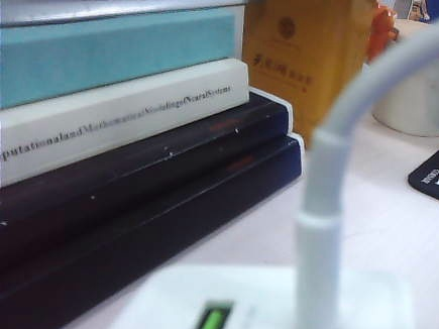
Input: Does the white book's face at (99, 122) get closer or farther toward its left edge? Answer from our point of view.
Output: Closer
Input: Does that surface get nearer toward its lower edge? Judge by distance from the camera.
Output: No
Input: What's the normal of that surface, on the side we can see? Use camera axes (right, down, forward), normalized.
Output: x=0.75, y=0.19, z=-0.63
